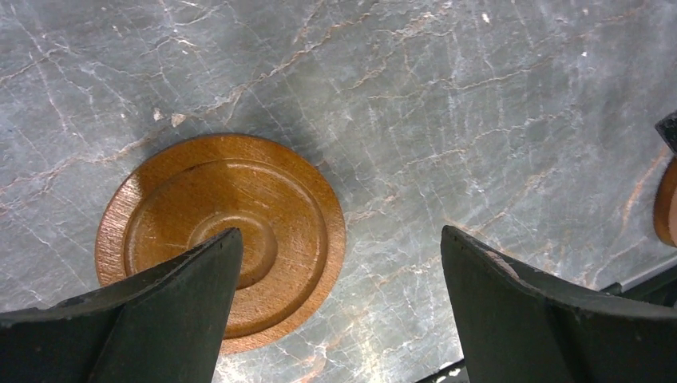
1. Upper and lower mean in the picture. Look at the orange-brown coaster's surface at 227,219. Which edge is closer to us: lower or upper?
the upper edge
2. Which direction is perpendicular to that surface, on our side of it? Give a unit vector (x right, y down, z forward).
[0.34, 0.24, -0.91]
